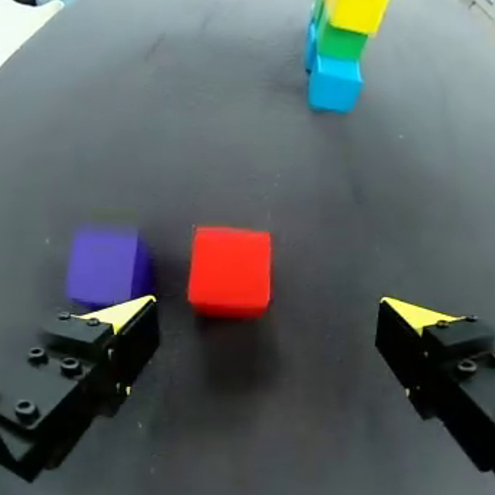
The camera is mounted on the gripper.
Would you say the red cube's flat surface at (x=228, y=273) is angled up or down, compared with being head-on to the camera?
Up

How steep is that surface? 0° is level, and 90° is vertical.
2 deg

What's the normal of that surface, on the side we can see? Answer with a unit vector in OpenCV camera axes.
x=0.09, y=-0.37, z=-0.92

